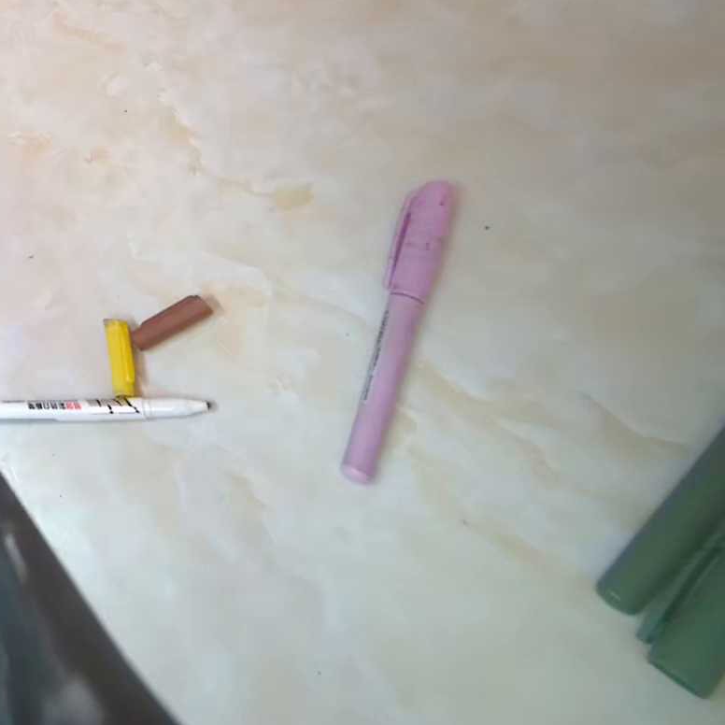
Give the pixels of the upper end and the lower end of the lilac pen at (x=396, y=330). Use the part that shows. (x=436, y=180) and (x=355, y=481)
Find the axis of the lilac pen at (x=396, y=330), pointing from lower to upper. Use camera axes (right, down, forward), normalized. [0.29, -0.92, 0.27]
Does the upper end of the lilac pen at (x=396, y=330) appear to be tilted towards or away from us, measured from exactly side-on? Away
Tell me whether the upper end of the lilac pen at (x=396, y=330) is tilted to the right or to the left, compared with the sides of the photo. Right
